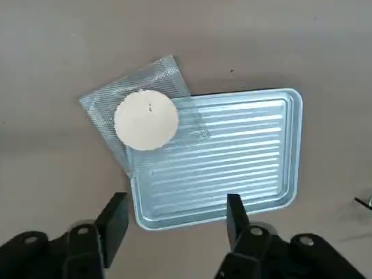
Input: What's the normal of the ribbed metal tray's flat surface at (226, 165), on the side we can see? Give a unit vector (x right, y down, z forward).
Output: [0.17, 0.33, -0.93]
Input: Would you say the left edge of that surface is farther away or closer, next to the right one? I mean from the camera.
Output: closer
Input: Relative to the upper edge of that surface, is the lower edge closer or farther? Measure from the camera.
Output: farther
